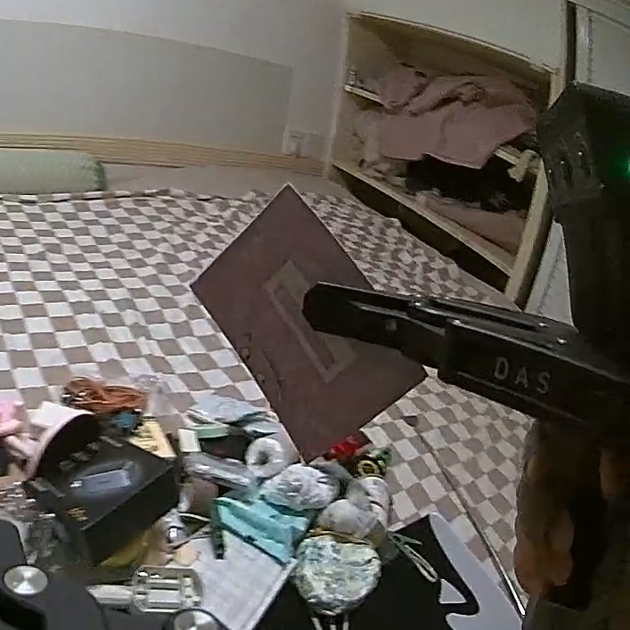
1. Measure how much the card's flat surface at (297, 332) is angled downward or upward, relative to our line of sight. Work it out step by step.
Normal (right, down, forward): x=-0.24, y=0.12, z=-0.96
Result: 9° down
